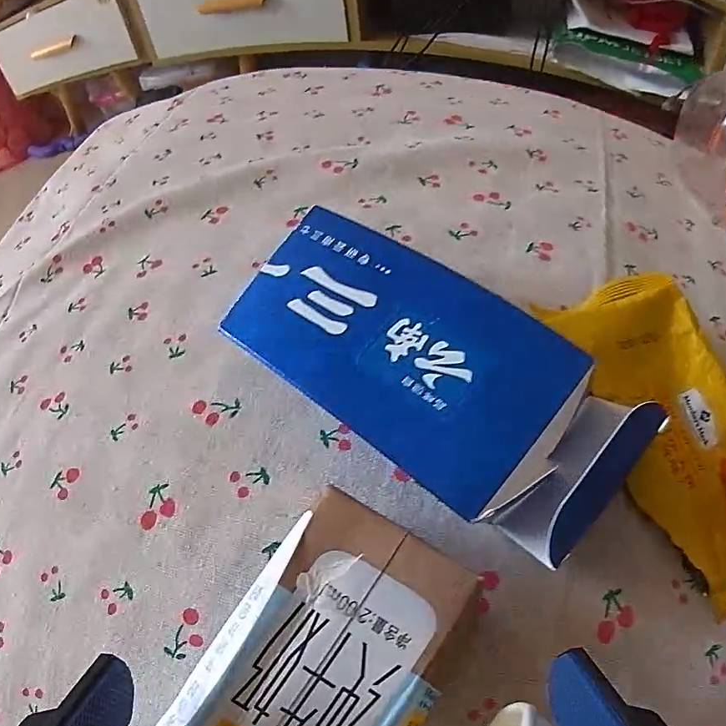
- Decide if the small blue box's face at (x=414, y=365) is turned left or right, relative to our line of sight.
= left
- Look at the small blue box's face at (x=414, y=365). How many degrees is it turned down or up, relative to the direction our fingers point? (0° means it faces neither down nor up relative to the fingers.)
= 24° up
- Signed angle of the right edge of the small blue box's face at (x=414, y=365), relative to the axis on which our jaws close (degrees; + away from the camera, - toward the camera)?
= -17
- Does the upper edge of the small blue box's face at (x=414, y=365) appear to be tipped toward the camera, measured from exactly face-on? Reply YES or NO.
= NO
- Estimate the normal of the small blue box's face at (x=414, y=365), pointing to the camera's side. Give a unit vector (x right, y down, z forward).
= x=-0.25, y=-0.42, z=-0.87
